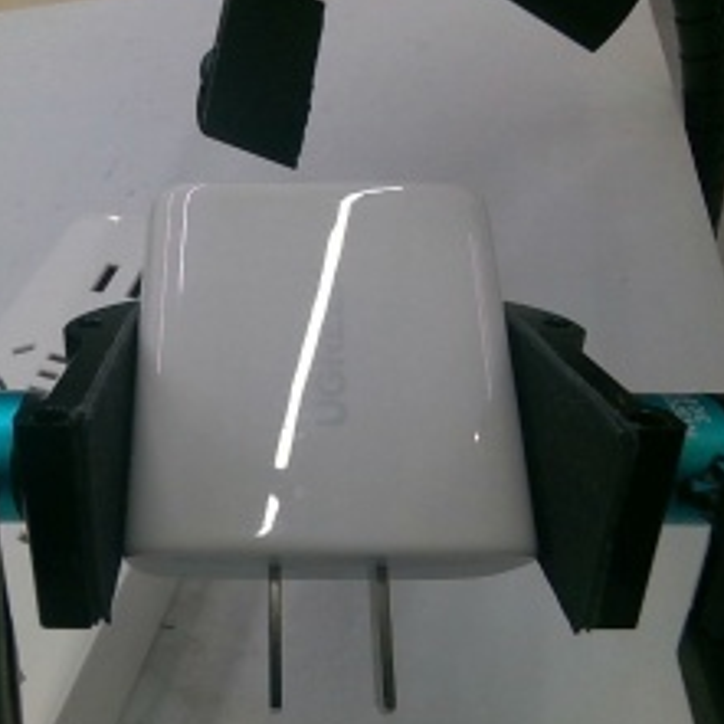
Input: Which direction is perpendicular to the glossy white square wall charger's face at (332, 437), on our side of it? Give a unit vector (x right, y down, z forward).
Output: (0.03, -0.27, -0.96)
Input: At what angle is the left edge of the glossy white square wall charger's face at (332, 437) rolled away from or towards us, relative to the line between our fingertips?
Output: 6 degrees away from us.
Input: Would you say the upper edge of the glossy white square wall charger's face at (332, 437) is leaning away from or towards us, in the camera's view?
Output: Away from us.
